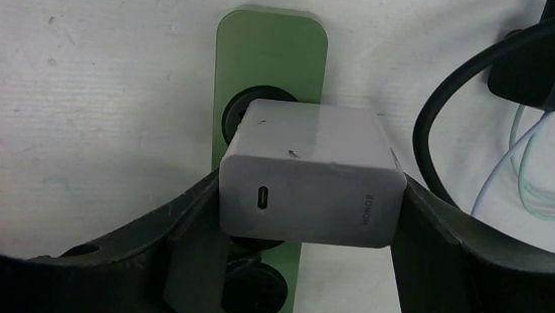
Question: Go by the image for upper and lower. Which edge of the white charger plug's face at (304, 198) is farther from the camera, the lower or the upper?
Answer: lower

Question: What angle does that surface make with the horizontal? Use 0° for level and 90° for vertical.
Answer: 9 degrees

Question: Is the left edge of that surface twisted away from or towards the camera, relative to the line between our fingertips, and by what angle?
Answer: 1 degree away

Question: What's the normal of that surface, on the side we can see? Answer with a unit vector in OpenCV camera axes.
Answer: x=-0.11, y=0.38, z=-0.92

